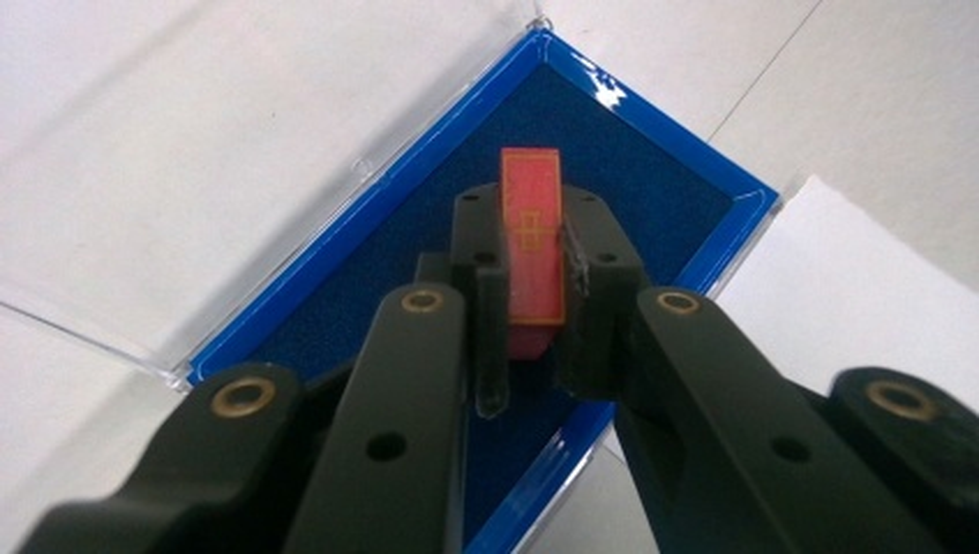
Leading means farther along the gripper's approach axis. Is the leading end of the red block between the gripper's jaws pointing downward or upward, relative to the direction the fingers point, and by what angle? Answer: 59° up
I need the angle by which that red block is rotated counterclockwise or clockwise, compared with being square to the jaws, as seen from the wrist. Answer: 0°
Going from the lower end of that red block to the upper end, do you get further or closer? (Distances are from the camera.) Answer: further
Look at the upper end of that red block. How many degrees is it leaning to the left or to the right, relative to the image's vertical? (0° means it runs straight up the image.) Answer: 2° left
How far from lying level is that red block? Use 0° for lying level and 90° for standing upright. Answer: 2°
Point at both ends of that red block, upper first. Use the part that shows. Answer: (x=531, y=147) and (x=537, y=358)
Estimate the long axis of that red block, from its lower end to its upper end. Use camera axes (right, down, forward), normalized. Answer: [0.00, -0.97, 0.24]
